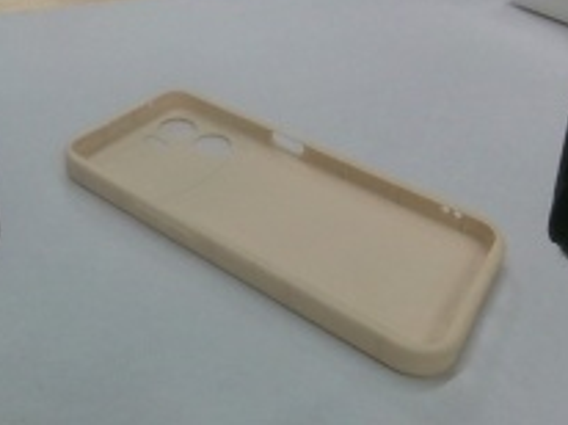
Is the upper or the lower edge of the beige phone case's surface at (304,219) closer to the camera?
Lower
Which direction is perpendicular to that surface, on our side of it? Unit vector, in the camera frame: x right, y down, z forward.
x=0.13, y=-0.77, z=-0.62
